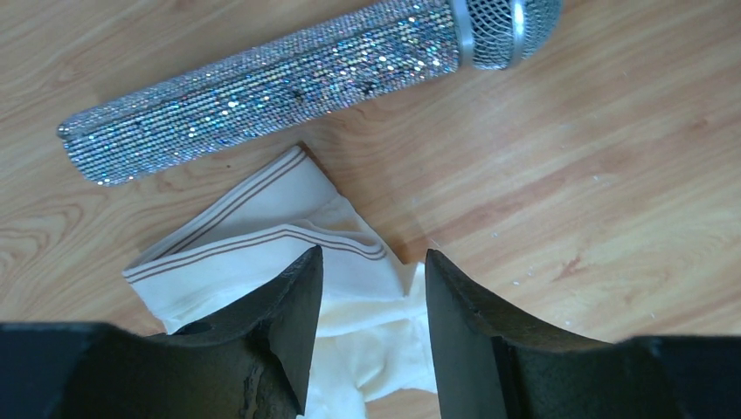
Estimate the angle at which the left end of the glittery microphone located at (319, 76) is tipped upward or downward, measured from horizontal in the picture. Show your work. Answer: Ends: left (66, 151); right (561, 7)
Result: down by 16 degrees
